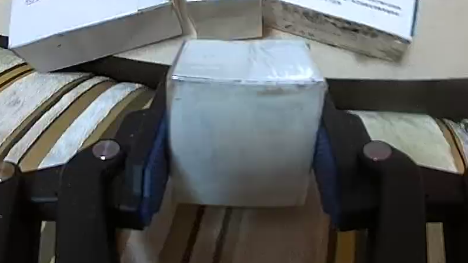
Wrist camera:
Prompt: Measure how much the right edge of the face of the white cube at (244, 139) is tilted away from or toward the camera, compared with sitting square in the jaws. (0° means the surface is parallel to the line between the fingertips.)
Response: Toward by 2°.

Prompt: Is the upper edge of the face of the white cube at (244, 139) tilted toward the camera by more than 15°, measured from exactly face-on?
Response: Yes.

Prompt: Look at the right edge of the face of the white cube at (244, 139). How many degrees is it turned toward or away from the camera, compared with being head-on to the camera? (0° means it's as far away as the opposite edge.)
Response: Toward by 2°.

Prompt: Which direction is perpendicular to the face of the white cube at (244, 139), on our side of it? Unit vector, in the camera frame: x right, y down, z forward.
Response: (-0.05, 0.49, -0.87)

